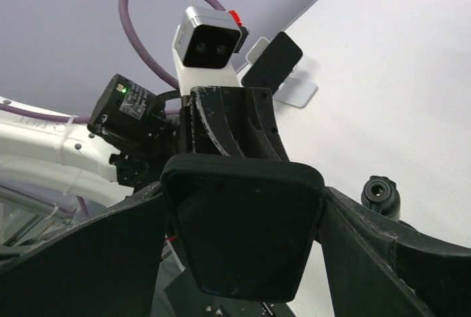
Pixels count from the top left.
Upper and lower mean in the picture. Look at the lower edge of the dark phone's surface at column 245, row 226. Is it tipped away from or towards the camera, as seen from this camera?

away

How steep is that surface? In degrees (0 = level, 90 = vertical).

65°

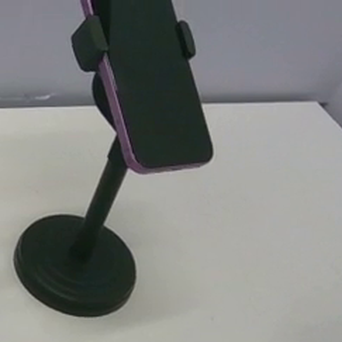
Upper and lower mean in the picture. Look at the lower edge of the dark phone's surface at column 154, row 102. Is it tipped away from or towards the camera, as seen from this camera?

towards

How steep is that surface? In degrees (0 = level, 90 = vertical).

31°

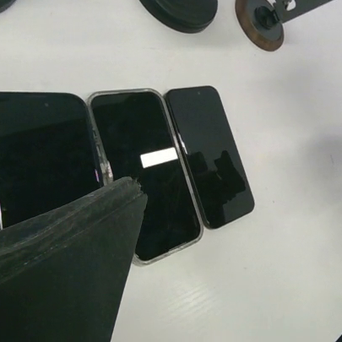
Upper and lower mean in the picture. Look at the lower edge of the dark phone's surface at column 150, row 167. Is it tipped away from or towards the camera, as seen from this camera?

towards

